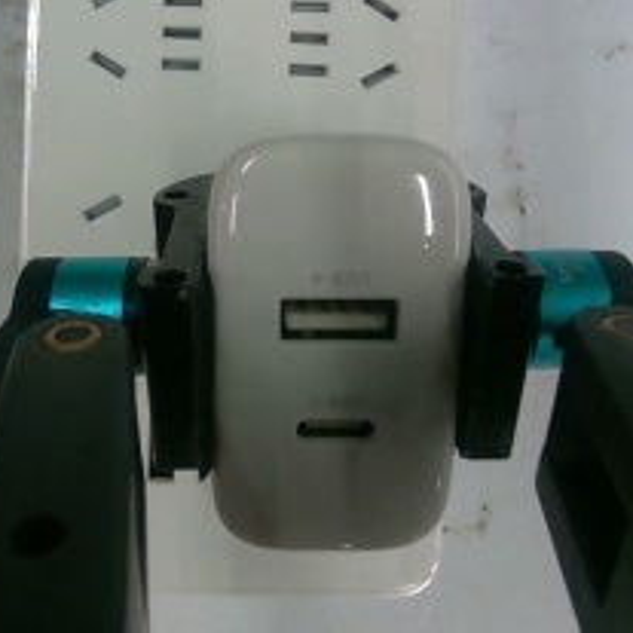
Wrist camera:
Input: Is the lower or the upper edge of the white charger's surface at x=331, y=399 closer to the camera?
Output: Upper.
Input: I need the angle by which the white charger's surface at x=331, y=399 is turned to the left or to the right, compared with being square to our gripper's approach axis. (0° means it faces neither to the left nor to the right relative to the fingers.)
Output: Left by 1°.
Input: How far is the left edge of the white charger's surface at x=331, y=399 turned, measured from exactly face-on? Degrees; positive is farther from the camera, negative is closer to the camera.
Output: -5
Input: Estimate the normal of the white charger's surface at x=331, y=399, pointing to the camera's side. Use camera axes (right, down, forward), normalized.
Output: (0.06, 0.29, -0.96)
